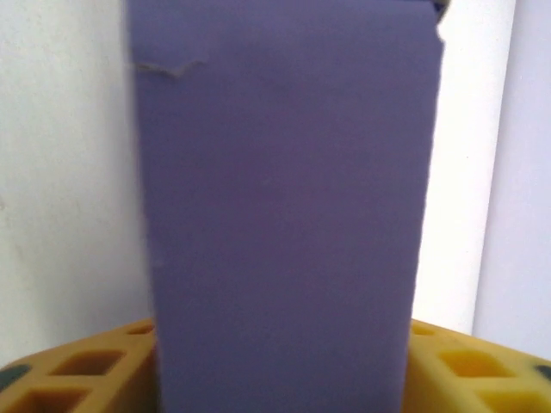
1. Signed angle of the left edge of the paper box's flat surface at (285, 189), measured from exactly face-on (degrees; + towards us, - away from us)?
8
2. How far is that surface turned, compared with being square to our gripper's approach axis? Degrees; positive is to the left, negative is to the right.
-7
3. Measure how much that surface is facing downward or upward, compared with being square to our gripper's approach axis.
Up by 13°.
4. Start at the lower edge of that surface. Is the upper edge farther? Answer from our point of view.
No.
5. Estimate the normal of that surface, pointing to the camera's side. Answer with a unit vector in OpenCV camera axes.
(0.10, 0.22, -0.97)
